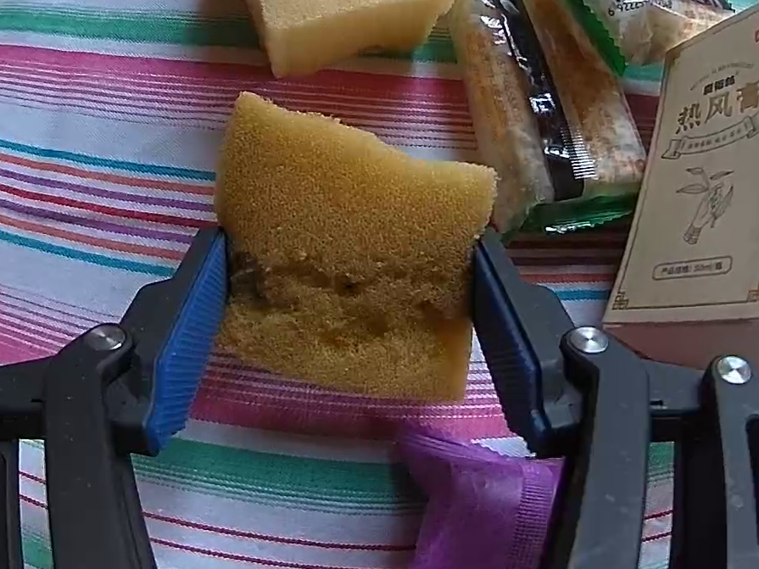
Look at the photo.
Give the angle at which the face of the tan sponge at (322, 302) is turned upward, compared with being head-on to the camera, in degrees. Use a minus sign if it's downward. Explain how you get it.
Normal (right, down, forward): (-0.04, 0.22, -0.97)
Result: -15

